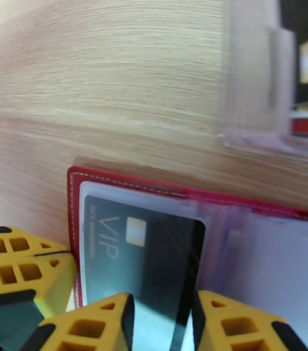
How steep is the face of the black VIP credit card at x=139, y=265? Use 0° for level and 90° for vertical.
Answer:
2 deg.
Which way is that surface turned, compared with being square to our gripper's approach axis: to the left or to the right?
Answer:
To the left.
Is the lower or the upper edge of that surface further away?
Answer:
The lower edge.
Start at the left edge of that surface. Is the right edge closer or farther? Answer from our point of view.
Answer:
Closer.
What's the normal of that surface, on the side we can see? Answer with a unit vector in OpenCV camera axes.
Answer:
x=-0.38, y=0.10, z=-0.92
